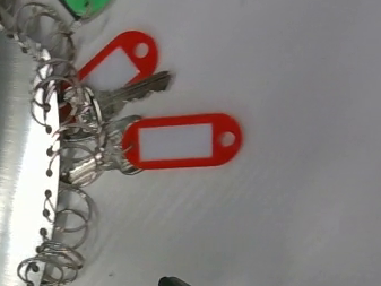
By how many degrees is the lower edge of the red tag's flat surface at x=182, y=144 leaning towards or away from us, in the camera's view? 1° away
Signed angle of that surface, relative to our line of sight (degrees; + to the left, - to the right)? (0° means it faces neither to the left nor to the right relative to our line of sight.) 3
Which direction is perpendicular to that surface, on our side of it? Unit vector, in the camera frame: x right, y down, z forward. [-0.03, 0.01, -1.00]
